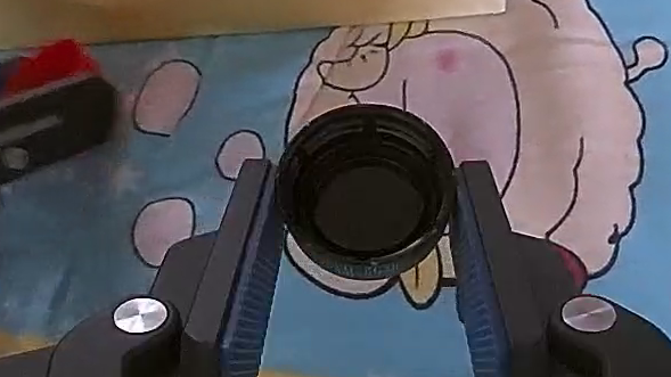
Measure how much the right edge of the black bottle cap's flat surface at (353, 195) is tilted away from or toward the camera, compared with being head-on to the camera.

6 degrees toward

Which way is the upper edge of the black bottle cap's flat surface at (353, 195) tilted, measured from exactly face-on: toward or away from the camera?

Away

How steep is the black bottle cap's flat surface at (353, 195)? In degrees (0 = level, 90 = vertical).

22 degrees

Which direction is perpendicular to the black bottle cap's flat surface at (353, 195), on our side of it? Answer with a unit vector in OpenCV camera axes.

(-0.14, -0.16, -0.98)

